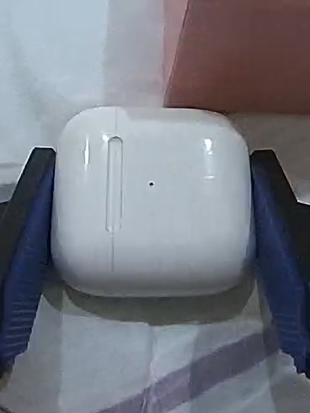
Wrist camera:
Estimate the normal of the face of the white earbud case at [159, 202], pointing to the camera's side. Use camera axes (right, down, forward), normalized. (0.09, -0.26, -0.96)
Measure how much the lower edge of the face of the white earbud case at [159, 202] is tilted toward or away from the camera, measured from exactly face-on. 16° toward the camera
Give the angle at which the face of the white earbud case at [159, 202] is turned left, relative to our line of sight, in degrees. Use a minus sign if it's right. -6
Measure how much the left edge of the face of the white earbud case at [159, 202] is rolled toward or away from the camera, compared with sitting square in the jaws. 4° toward the camera
